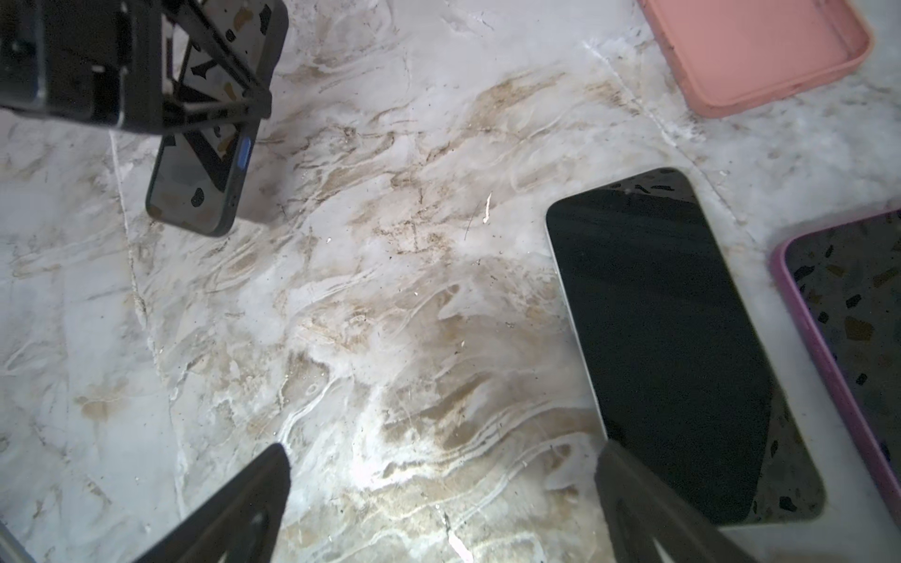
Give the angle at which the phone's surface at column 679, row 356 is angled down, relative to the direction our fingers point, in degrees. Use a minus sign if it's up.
-41
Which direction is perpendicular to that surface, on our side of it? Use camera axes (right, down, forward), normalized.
(-0.28, -0.22, -0.94)
